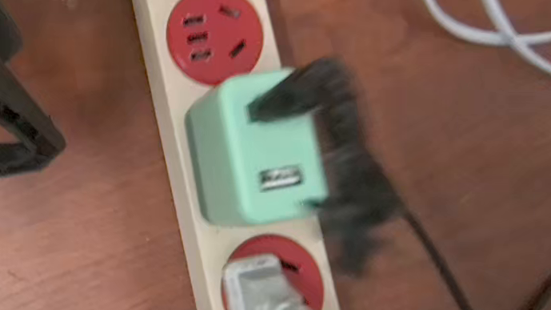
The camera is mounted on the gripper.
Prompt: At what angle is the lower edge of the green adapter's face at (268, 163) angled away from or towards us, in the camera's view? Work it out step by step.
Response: Normal (right, down, forward): [0.32, -0.05, -0.95]
Result: 2 degrees towards

